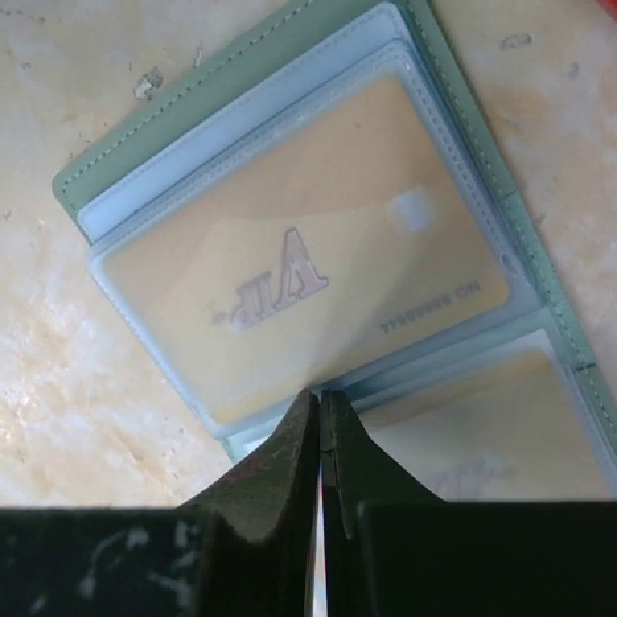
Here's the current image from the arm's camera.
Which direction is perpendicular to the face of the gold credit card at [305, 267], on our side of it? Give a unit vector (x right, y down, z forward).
(-0.25, 0.32, -0.91)
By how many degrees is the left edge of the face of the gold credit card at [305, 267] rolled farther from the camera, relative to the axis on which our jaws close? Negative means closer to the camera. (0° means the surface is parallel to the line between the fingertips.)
12
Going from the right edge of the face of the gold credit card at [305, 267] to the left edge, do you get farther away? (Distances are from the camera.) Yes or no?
yes
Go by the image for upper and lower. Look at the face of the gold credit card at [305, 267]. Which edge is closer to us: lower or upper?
the upper edge
